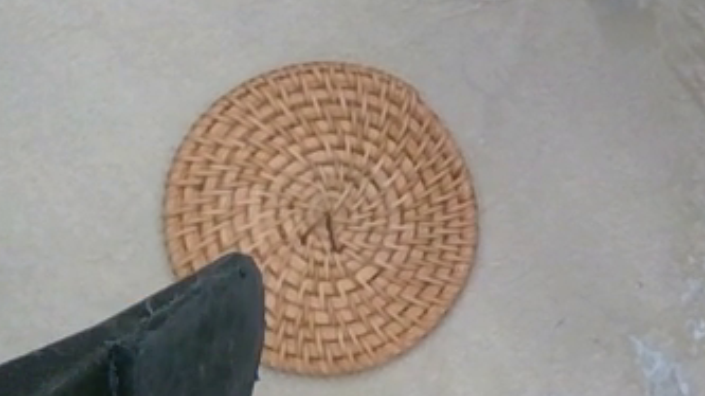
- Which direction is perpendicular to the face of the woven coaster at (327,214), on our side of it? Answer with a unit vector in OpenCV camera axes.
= (0.06, -0.04, -1.00)
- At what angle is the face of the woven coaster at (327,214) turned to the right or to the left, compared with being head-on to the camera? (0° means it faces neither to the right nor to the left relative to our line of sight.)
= right by 2 deg
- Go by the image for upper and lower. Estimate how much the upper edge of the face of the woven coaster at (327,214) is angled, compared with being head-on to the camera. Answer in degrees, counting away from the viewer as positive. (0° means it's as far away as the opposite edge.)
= 1
